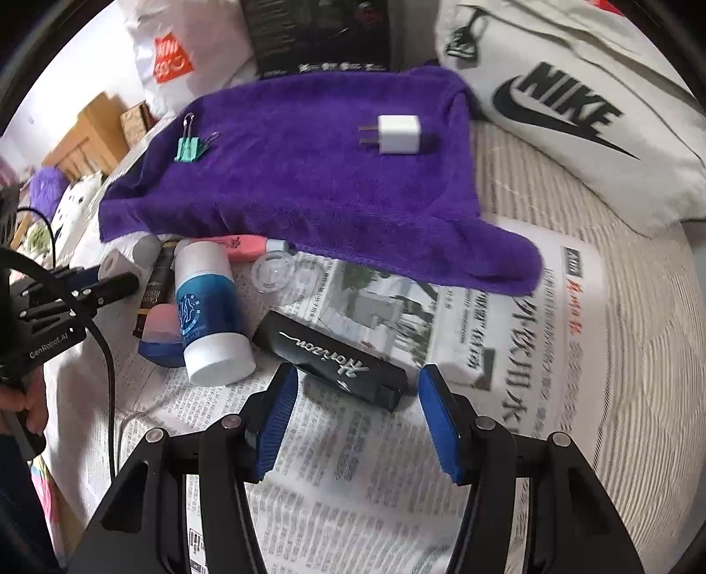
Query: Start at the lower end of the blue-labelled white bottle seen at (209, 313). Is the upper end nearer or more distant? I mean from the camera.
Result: More distant
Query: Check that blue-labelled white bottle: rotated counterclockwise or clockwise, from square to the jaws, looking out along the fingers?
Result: Counterclockwise
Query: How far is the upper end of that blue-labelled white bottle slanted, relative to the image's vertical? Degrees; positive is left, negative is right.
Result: 6
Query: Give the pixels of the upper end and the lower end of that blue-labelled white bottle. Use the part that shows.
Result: (205, 240) and (221, 385)
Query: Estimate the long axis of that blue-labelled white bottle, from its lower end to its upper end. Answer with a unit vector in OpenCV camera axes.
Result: (-0.34, -0.82, 0.46)
